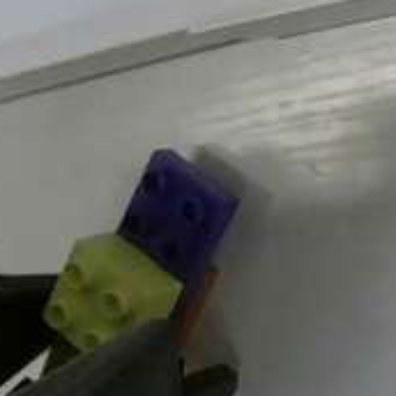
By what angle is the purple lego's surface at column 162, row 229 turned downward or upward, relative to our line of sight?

downward by 9 degrees

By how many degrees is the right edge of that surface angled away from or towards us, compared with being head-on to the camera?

towards us by 31 degrees

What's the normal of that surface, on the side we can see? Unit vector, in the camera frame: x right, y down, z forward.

[-0.48, 0.10, -0.87]

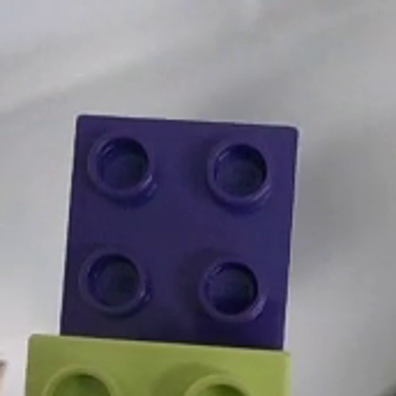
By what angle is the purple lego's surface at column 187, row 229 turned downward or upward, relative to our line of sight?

upward by 13 degrees

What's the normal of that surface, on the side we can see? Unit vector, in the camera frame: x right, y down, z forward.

[-0.01, -0.26, -0.97]

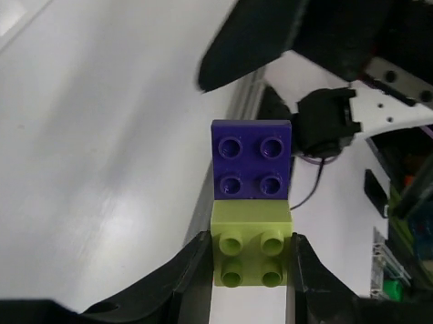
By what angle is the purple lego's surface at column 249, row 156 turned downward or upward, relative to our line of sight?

downward by 14 degrees

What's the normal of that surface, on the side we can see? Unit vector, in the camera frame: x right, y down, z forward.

[-0.06, 0.25, -0.97]

